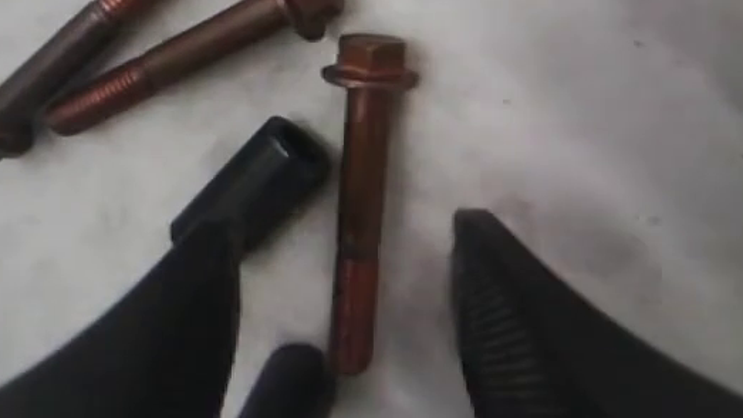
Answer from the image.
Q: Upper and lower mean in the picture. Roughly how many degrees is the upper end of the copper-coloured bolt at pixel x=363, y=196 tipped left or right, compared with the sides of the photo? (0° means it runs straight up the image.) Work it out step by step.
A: Ends: upper x=374, y=34; lower x=350, y=375
Result: 4° right
